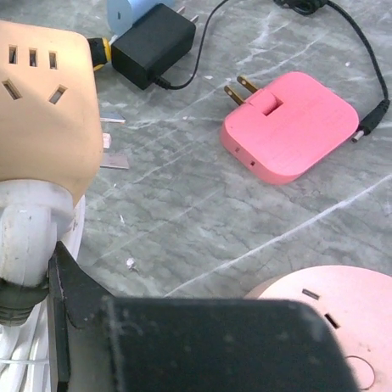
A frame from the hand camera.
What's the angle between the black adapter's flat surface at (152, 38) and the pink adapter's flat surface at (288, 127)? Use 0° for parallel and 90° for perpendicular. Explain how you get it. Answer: Normal (right, down, forward): (0.18, -0.32, -0.93)
Other normal: (0.15, -0.33, -0.93)
Result: 2 degrees
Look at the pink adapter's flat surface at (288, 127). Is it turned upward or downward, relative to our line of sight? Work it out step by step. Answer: Normal (right, down, forward): (0.15, -0.33, -0.93)
Result: up
